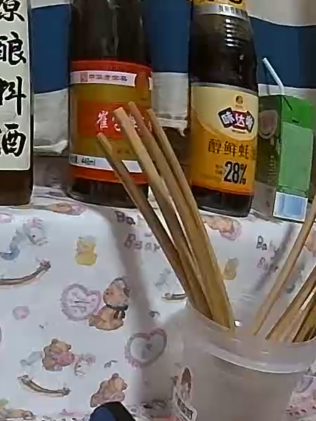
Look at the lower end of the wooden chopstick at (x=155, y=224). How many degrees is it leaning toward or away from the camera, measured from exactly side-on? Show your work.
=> Ends: lower (x=206, y=318); upper (x=96, y=135)
Axis, upper to lower (right, down, forward): (0.54, 0.84, 0.06)
Result: Away by 5°
